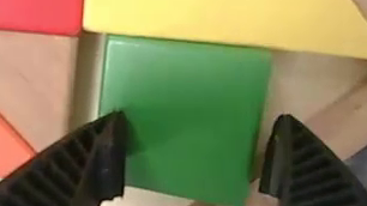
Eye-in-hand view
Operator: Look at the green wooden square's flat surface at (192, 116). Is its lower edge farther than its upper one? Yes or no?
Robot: yes
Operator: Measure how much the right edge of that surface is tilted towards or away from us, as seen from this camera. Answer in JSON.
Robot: {"direction": "away", "degrees": 2}
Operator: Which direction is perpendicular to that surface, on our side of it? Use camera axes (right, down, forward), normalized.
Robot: x=0.02, y=0.32, z=-0.95
